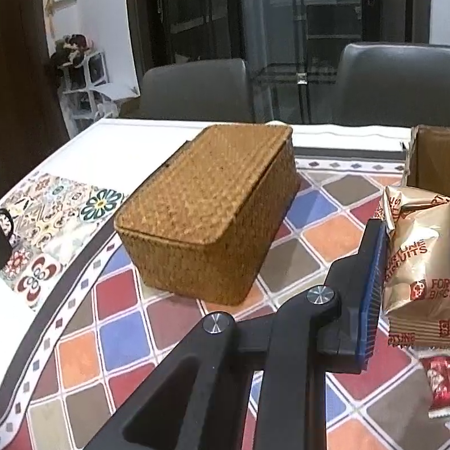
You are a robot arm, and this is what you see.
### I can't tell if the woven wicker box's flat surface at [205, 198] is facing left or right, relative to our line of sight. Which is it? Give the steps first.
Normal (right, down, forward): (-0.27, -0.76, -0.59)
Result: Left.

